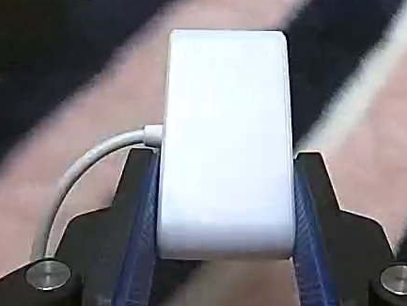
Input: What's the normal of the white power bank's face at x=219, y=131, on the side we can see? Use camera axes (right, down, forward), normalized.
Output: [0.00, -0.41, -0.91]
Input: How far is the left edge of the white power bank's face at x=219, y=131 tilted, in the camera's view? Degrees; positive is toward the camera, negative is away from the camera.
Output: 1
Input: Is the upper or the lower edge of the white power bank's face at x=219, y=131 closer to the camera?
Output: Lower.
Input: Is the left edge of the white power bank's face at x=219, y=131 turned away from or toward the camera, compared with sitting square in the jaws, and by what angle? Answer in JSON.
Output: {"direction": "none", "degrees": 0}
